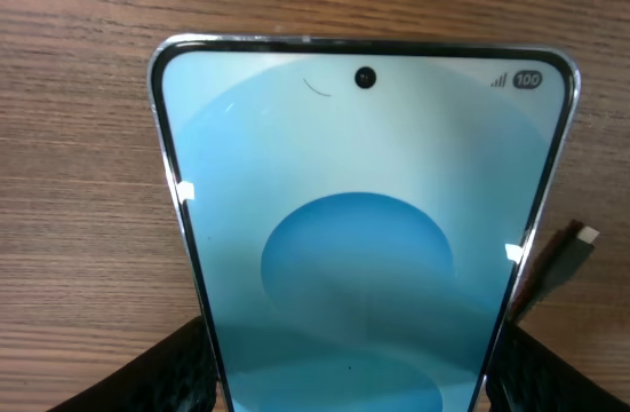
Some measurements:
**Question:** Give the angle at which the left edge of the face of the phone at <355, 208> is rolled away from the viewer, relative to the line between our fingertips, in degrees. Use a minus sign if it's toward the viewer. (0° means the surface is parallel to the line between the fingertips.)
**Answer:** -1

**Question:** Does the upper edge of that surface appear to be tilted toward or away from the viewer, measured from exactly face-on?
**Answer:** Toward the viewer.

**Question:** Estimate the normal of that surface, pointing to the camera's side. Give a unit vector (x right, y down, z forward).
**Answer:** (-0.08, 0.43, -0.90)

